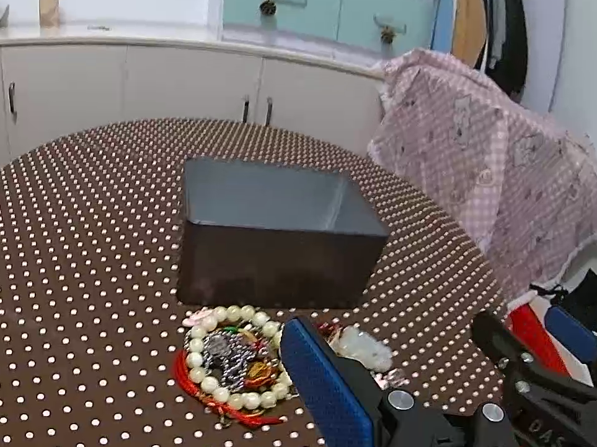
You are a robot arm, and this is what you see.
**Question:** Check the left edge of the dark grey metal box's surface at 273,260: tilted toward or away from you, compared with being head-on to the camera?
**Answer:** Toward

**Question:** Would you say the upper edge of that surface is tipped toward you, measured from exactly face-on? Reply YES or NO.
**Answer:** YES

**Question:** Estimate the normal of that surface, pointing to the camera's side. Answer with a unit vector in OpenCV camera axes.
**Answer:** x=0.26, y=0.56, z=-0.79

